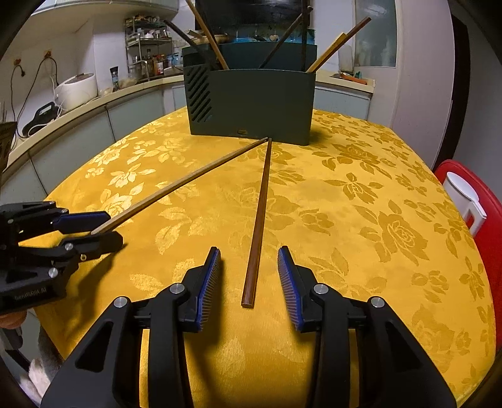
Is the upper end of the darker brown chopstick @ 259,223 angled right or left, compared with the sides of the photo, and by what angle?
8 degrees right.
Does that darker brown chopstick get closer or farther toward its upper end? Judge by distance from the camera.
Farther.
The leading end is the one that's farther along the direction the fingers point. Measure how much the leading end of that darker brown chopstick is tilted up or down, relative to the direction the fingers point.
26 degrees up.
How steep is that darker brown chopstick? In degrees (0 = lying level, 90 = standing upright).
1 degree.
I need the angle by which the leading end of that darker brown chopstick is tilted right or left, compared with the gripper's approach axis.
9 degrees right.
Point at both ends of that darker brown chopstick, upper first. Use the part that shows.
270,138 and 246,308
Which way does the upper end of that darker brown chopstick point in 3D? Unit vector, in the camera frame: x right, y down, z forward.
x=0.13, y=-0.64, z=0.76
